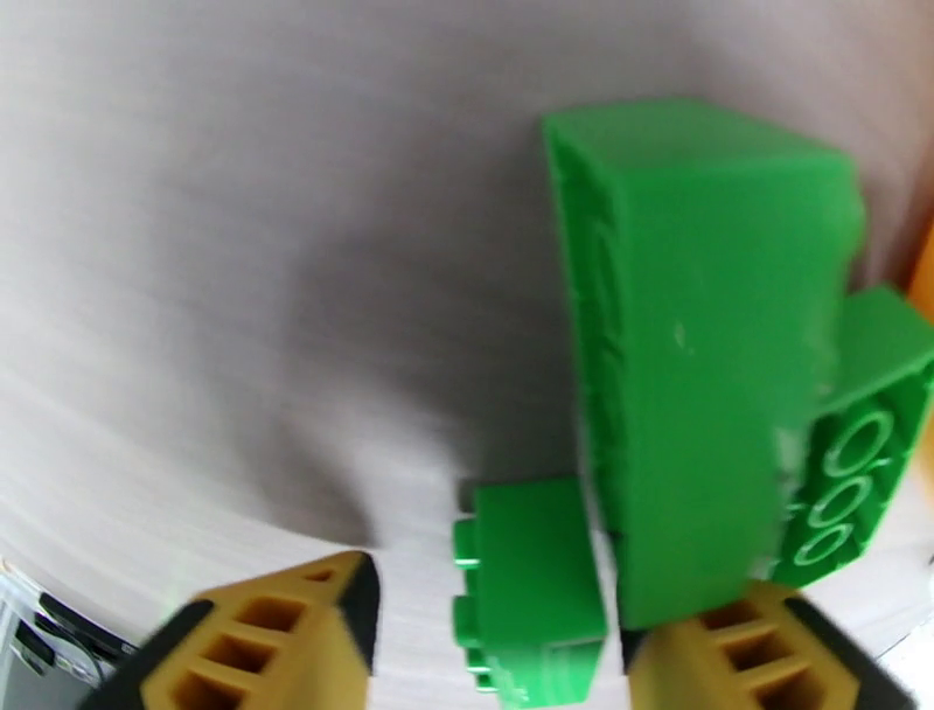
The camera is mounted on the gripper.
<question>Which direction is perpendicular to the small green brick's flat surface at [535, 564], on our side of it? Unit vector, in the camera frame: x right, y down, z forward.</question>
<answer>[-0.15, -0.79, -0.59]</answer>
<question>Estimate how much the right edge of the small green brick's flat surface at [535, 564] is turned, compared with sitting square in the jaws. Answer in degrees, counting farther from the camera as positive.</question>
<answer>-8</answer>
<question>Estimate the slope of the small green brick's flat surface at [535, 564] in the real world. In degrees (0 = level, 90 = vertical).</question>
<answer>88°.</answer>
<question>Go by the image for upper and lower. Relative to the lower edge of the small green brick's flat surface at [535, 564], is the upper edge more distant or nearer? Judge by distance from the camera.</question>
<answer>More distant.</answer>
